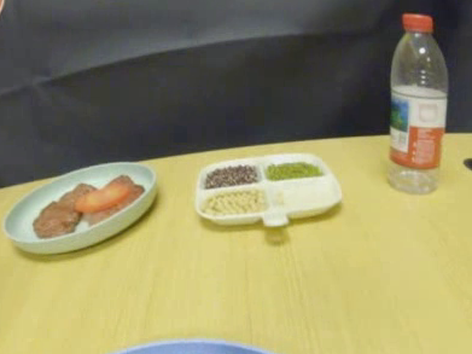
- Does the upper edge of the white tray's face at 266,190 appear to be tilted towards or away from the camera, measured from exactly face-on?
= away
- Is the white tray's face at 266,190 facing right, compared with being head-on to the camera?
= no
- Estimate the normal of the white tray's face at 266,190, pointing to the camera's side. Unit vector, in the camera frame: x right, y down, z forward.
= x=-0.12, y=-0.90, z=-0.41
